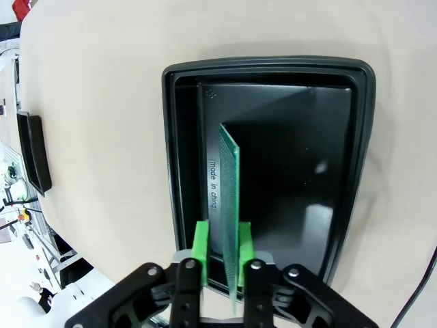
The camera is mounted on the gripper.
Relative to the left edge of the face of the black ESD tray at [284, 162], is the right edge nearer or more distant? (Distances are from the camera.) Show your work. Normal (right, down, forward): (-0.52, 0.27, -0.81)
Result: Nearer.
